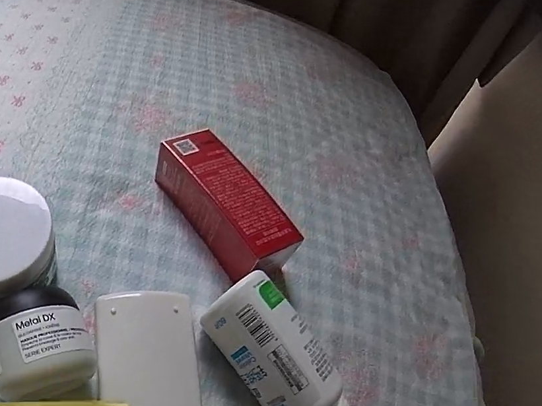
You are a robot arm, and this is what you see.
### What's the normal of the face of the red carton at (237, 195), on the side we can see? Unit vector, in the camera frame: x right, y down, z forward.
[0.35, -0.61, -0.71]

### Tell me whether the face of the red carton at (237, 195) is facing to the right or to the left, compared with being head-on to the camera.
To the right.

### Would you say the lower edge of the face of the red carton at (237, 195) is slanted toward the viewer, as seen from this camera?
Yes.

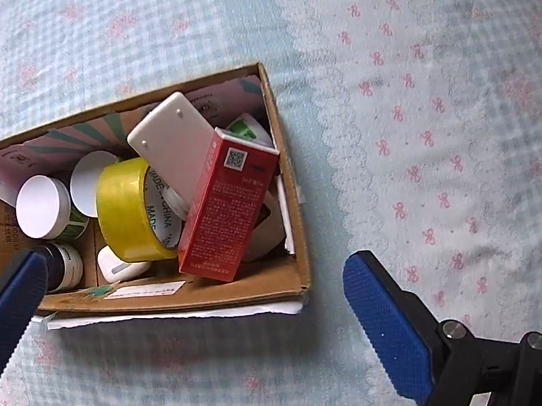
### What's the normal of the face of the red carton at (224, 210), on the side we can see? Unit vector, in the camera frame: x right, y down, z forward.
[0.26, 0.33, -0.91]

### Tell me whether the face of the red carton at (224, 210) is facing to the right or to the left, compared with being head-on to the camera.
To the right.

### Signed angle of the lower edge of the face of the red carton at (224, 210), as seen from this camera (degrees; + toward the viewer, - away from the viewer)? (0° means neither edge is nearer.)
-21

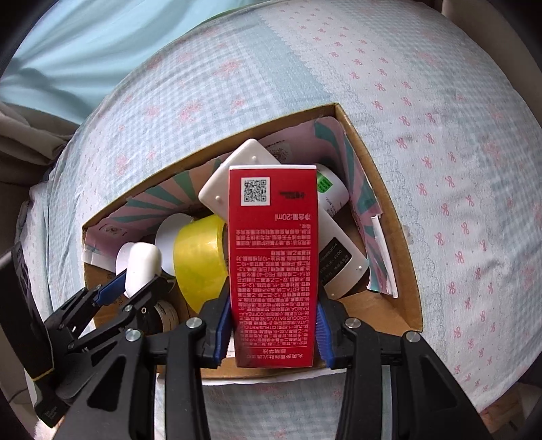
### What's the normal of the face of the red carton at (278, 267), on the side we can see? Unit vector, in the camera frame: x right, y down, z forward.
[-0.01, -0.03, -1.00]

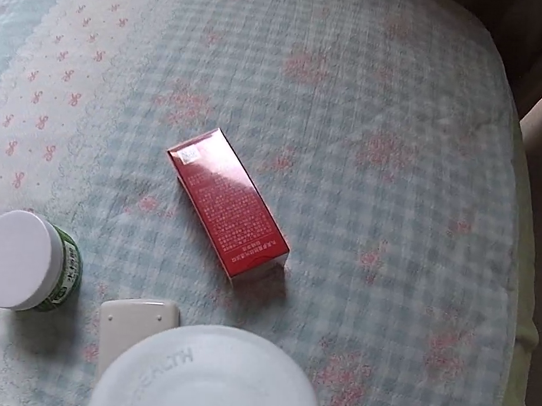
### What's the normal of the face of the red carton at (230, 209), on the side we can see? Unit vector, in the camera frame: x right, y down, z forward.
[0.04, -0.40, -0.91]

